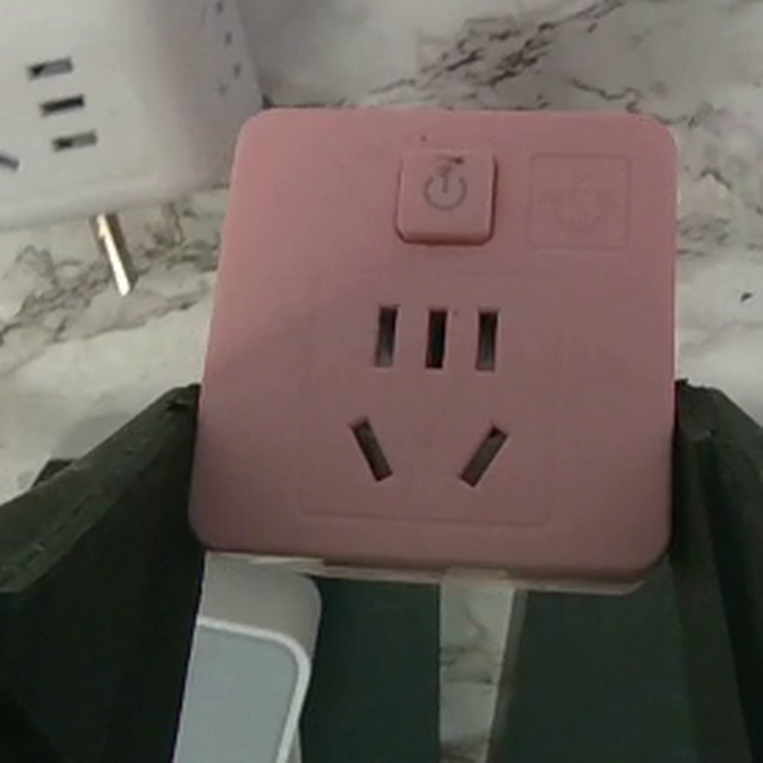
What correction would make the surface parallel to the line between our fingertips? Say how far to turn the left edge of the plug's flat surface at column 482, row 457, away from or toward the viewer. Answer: turn it toward the viewer by 2 degrees
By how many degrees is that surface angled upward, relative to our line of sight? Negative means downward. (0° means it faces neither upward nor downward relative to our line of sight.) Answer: 6
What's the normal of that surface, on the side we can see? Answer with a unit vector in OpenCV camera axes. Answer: (-0.16, -0.17, -0.97)
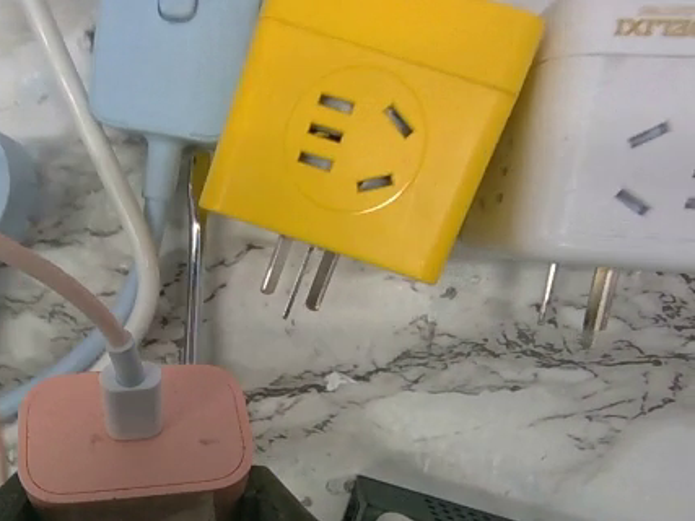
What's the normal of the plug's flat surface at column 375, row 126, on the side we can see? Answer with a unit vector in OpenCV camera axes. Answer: (0.09, 0.04, -1.00)
